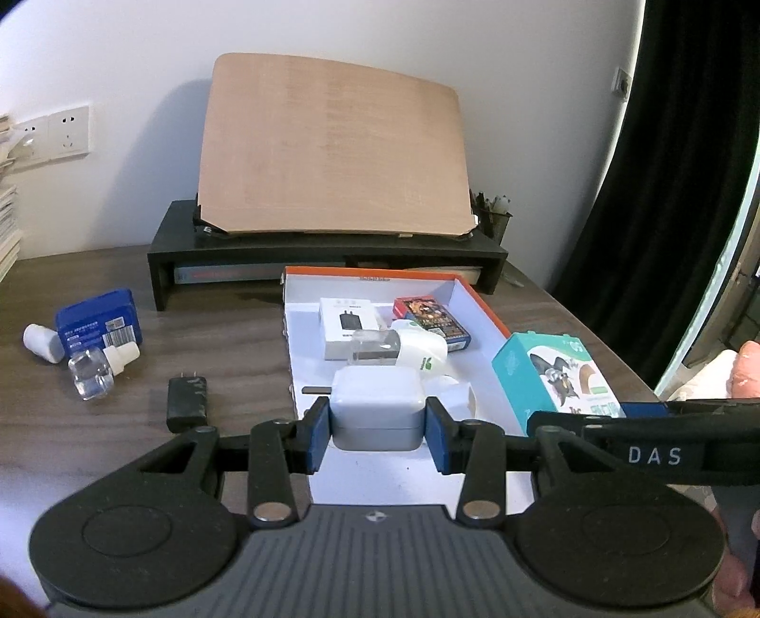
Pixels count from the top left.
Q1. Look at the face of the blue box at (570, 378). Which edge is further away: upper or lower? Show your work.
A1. Normal (right, down, forward): (0.32, -0.72, -0.62)
Result: Upper.

